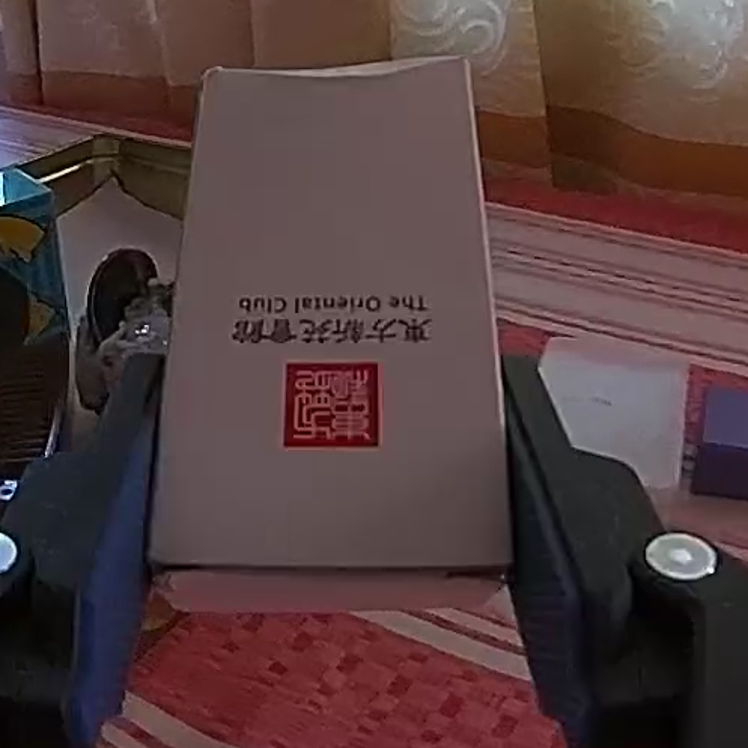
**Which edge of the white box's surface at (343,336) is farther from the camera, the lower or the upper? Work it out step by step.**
Normal (right, down, forward): x=-0.05, y=-0.40, z=-0.92
Result: the upper edge

